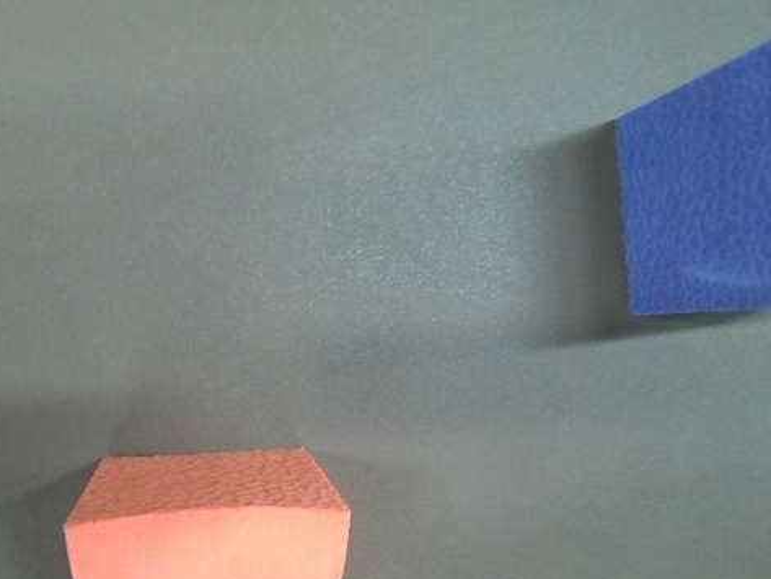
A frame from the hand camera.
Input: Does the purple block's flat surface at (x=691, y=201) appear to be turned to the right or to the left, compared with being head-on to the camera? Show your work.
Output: Normal (right, down, forward): (-0.96, 0.13, -0.26)
Result: Left.
